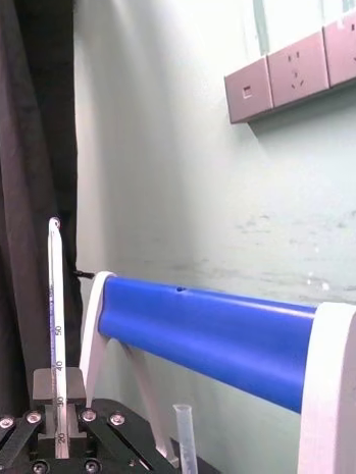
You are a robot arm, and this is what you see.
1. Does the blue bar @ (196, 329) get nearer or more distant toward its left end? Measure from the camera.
More distant.
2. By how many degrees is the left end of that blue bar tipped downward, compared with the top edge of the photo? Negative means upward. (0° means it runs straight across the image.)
-18
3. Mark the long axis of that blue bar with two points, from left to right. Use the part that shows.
(101, 298) and (312, 368)
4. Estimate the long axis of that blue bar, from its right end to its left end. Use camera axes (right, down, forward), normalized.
[-0.65, -0.02, 0.76]
